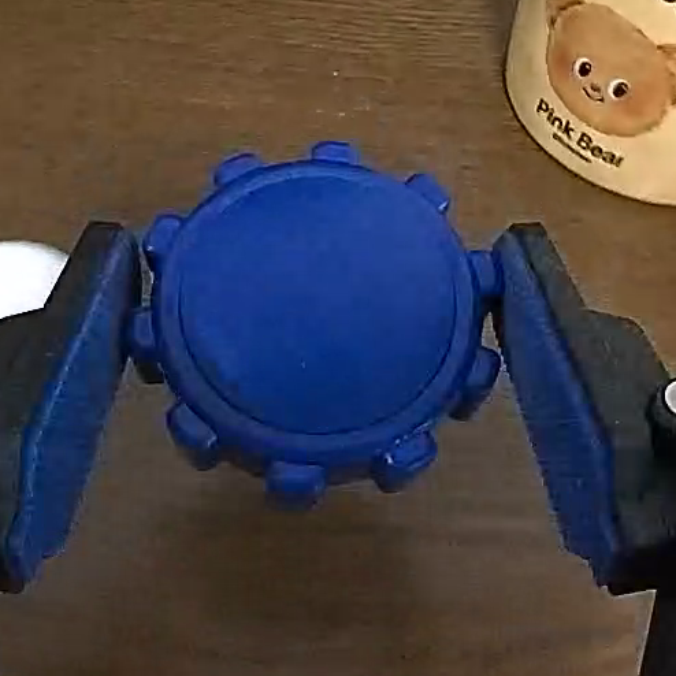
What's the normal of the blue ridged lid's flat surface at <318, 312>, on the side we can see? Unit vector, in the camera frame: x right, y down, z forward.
x=0.08, y=-0.28, z=-0.96

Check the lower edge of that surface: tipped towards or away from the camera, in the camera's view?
Towards

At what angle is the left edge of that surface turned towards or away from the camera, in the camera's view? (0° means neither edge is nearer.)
4 degrees towards

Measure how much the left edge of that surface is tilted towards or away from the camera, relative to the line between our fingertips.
3 degrees towards

